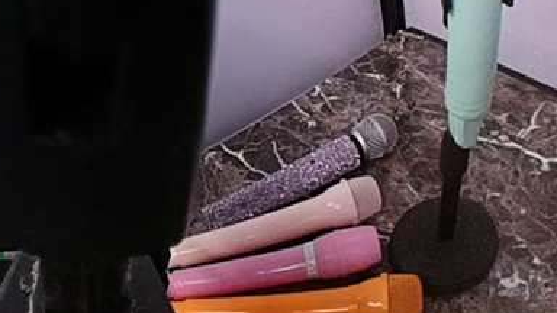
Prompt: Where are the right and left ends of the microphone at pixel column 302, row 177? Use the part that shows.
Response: column 396, row 126 and column 205, row 222

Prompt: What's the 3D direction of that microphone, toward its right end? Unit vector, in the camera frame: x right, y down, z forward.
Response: [0.90, -0.42, 0.16]

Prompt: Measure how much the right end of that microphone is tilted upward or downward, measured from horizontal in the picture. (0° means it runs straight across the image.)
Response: up by 27°

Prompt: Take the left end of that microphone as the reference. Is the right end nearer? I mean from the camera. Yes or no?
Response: no

